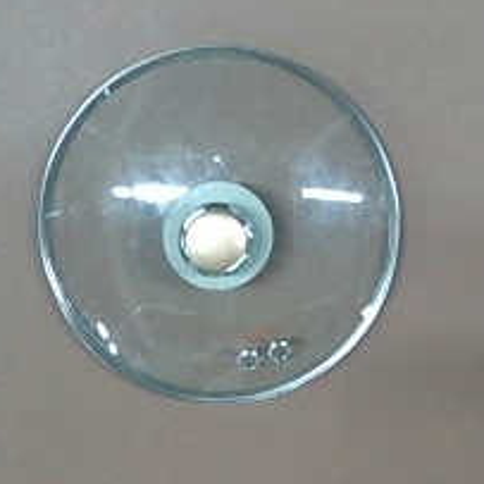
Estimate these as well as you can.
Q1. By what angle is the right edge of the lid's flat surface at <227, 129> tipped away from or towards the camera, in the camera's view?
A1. 2° towards the camera

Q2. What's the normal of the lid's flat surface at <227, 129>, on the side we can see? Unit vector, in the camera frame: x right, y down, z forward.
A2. (-0.02, 0.12, -0.99)

